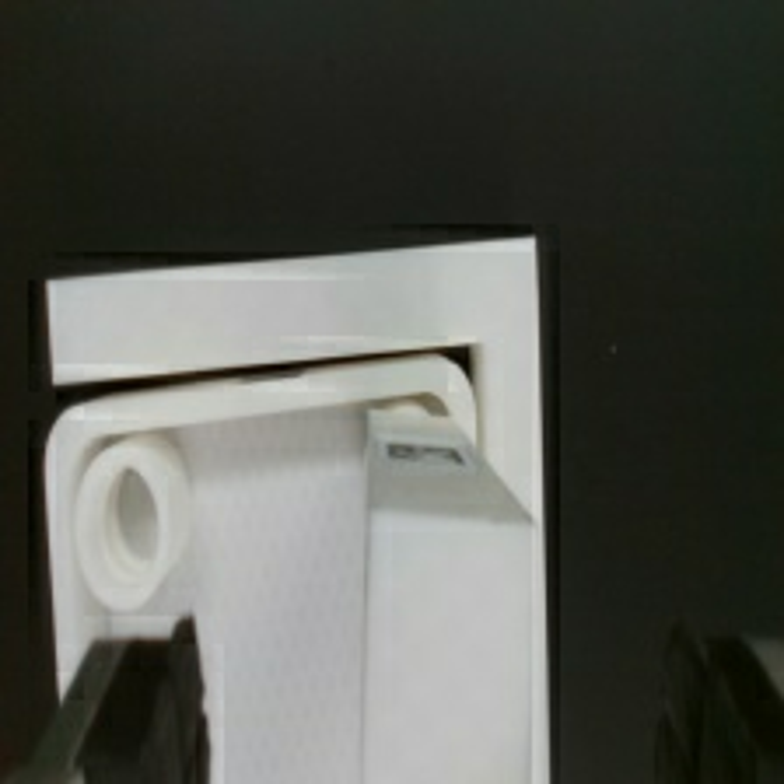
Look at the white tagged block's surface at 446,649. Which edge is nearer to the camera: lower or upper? upper
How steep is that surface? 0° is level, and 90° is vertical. 1 degree
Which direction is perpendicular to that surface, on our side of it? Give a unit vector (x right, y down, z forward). x=0.05, y=0.08, z=-1.00
